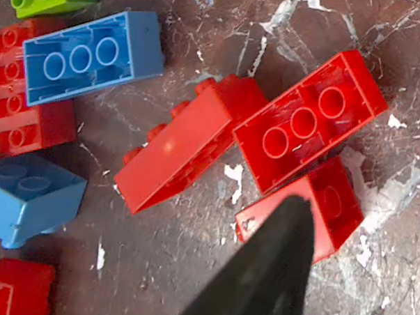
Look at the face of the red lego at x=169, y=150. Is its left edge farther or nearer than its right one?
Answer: Farther
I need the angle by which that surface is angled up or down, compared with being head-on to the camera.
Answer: 13° down
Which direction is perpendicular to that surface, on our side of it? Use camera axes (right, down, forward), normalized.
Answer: (-0.61, 0.20, -0.77)
